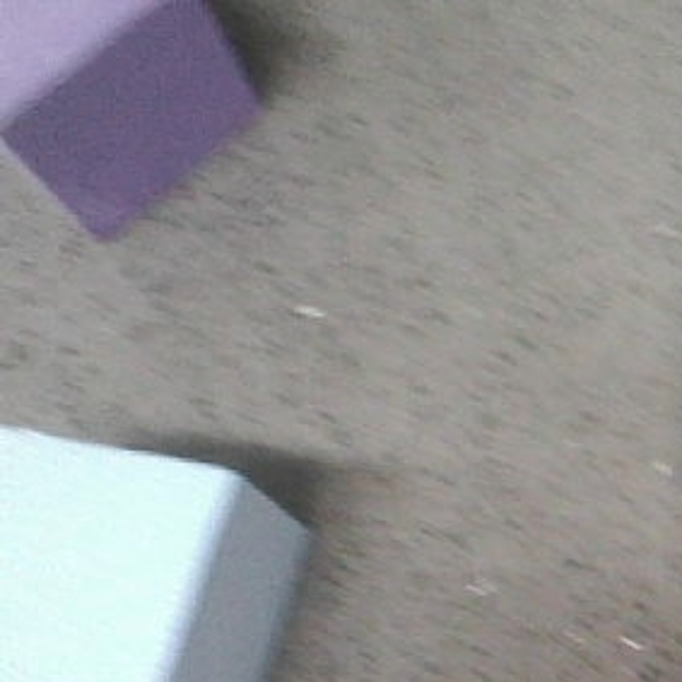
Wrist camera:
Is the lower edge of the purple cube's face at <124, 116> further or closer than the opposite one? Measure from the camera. Further.
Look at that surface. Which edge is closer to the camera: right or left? The left edge.
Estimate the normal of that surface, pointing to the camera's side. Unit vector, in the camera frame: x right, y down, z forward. [0.65, 0.62, -0.44]
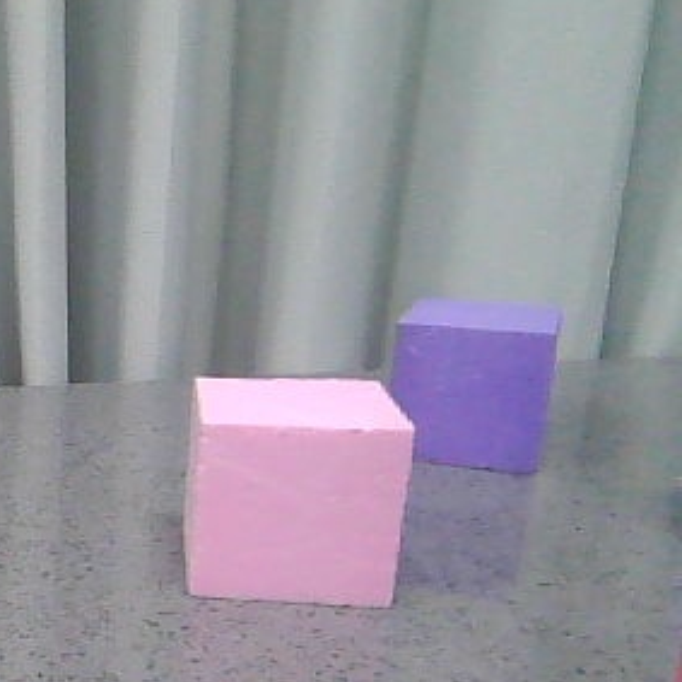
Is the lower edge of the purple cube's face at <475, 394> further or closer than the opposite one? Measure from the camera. Further.
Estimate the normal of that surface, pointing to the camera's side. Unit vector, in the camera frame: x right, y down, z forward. [-0.19, 0.19, -0.96]
